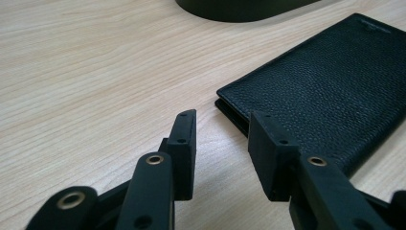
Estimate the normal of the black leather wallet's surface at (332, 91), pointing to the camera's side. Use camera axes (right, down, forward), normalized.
(-0.01, -0.60, -0.80)
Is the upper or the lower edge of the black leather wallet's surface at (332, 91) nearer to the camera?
the lower edge
